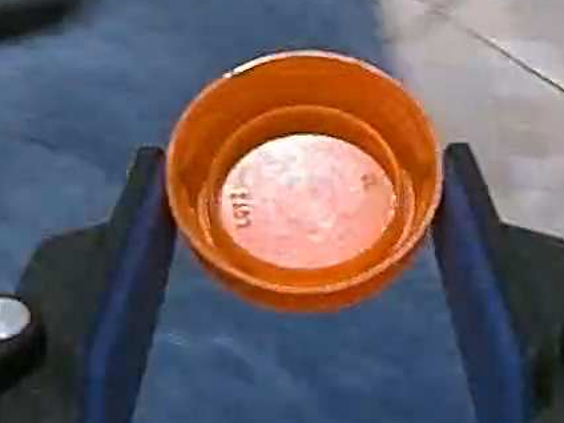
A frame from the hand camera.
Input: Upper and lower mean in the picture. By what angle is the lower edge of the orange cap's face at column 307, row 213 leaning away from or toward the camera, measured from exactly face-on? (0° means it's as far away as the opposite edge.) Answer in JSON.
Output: {"direction": "toward", "degrees": 21}
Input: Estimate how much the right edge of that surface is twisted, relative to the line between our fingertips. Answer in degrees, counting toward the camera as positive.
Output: 1
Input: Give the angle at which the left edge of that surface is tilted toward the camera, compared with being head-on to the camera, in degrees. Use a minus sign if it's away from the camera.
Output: -1
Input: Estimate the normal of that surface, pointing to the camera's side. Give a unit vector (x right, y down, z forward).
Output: x=-0.04, y=-0.37, z=-0.93
